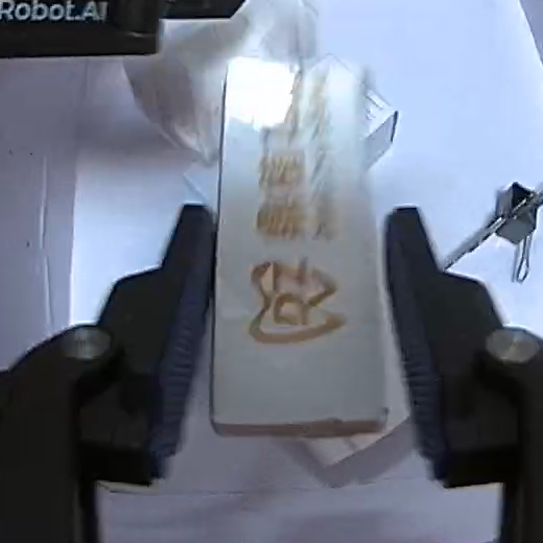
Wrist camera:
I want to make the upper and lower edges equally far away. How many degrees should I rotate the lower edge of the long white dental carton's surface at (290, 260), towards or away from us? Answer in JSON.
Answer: {"turn": "away", "degrees": 18}
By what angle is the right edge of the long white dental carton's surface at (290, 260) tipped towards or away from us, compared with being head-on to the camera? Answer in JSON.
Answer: {"direction": "towards", "degrees": 2}
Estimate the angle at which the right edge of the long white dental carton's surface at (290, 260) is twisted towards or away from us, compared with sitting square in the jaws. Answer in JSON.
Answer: {"direction": "towards", "degrees": 2}
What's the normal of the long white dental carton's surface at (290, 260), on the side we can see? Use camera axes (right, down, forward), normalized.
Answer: (-0.07, -0.29, -0.96)
